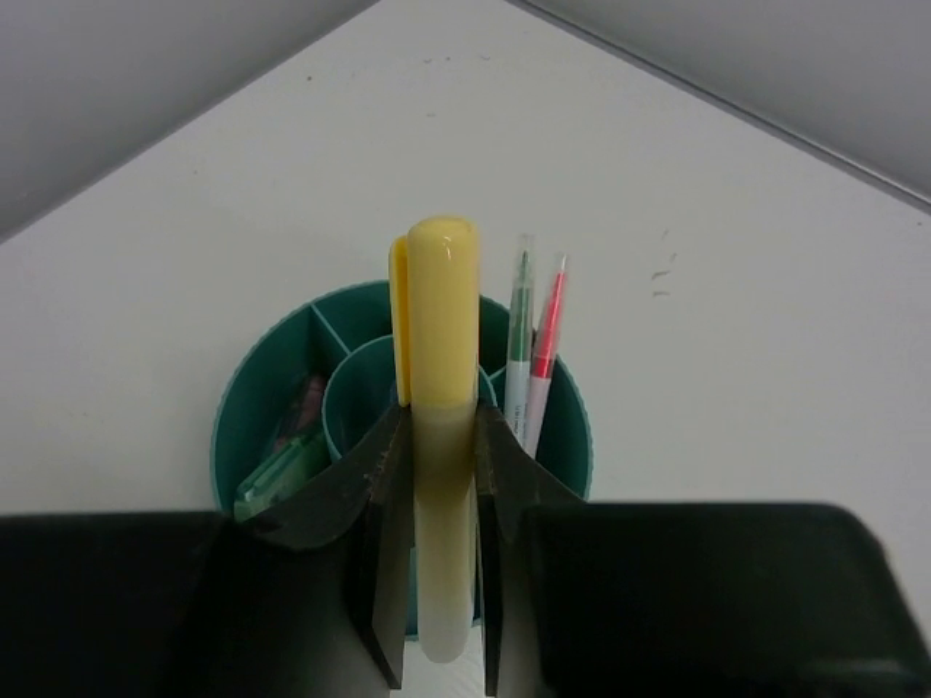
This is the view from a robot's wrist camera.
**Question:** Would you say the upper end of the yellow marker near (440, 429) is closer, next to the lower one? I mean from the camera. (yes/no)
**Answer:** yes

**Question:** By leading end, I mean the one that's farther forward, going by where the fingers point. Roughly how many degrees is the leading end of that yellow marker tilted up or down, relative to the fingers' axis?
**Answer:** 61° up

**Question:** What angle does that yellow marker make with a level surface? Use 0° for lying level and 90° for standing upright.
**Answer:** 51°

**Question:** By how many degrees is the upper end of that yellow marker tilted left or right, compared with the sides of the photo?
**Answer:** 3° left

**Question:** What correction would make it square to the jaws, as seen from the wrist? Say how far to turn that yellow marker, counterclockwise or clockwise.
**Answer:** turn it 1° clockwise

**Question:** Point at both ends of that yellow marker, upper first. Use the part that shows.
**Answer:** (430, 217) and (452, 661)

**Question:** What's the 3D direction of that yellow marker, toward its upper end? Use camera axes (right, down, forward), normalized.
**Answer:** (-0.03, -0.94, -0.35)

